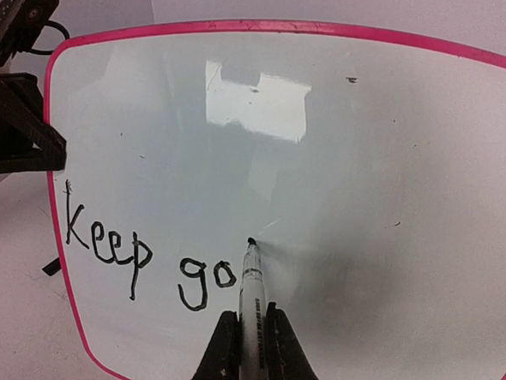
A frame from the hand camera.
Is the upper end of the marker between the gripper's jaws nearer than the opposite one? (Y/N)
N
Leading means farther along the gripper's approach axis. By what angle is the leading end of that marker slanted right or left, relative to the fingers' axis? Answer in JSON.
{"direction": "none", "degrees": 0}
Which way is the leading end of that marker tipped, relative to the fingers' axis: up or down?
Down
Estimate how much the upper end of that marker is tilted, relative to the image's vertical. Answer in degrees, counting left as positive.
1
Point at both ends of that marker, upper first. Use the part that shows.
251,238 and 253,379
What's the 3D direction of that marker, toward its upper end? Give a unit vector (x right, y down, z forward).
[-0.01, -0.28, 0.96]
